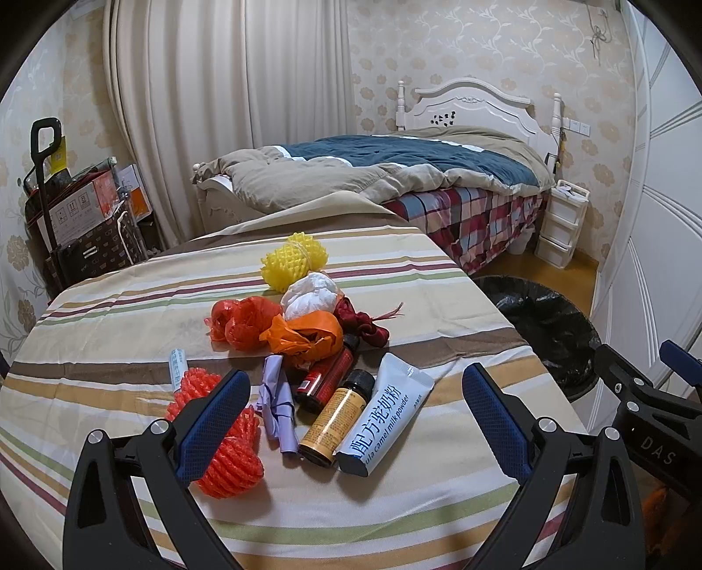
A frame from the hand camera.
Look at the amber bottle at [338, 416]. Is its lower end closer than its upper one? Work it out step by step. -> Ends: lower [309, 460]; upper [366, 371]
Axis, upper to lower (right, down, forward): x=-0.45, y=0.48, z=-0.75
Result: Yes.
